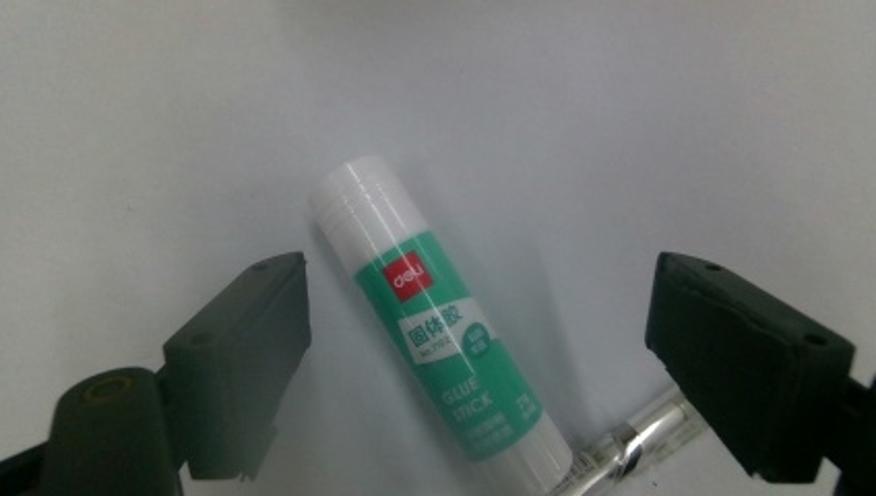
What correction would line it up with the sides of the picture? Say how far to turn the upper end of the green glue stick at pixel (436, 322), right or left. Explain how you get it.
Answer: Ends: upper (340, 167); lower (543, 493)
Result: turn it right by 32 degrees
